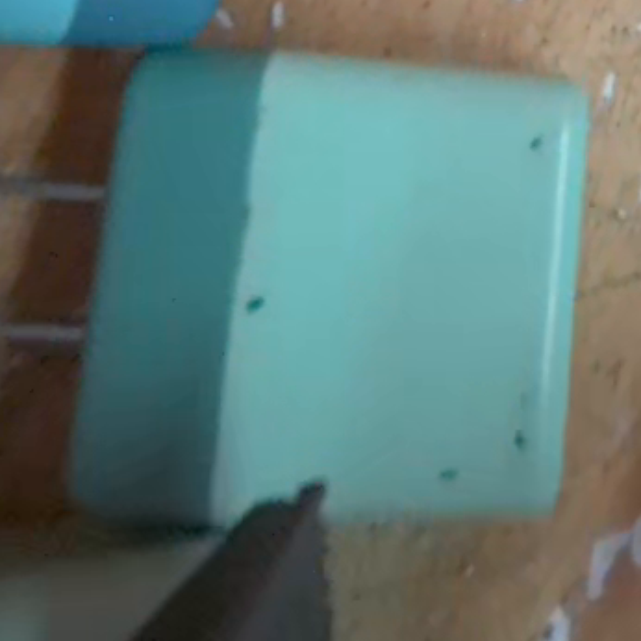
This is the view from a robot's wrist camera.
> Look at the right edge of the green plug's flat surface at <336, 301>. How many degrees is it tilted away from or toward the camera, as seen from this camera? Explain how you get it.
Normal (right, down, forward): [-0.10, 0.13, -0.99]
Result: 5 degrees toward
